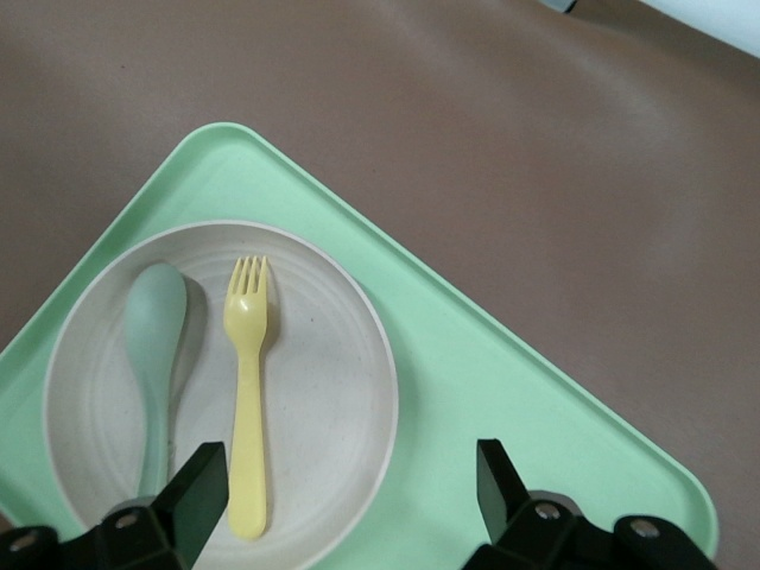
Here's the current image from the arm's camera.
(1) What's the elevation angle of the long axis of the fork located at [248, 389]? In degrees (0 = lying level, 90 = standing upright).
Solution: 7°
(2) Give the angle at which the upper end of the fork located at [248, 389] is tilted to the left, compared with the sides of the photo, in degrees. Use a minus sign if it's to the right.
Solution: 0
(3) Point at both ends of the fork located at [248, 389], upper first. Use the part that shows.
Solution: [248, 256] and [248, 538]
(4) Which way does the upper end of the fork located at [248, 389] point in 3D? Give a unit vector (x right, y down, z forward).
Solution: x=0.00, y=-1.00, z=0.01
